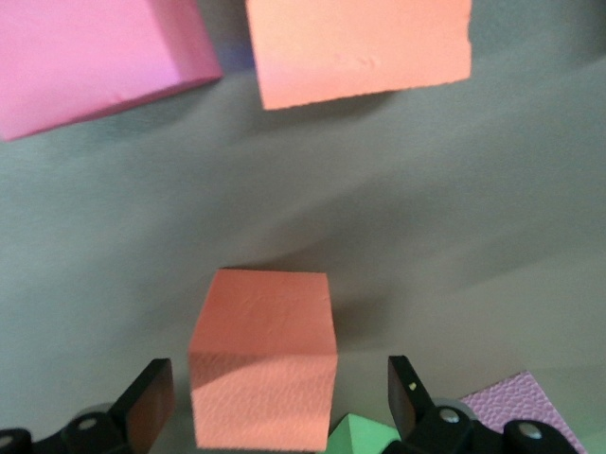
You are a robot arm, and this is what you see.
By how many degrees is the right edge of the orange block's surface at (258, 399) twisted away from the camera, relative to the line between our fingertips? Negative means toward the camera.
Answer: -2
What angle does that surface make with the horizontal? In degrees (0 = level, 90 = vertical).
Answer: 2°
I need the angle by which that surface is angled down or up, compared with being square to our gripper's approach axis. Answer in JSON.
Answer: {"direction": "down", "degrees": 17}
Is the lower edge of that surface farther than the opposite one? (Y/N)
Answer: Y
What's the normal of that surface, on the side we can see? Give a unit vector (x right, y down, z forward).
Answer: (-0.04, 0.39, -0.92)
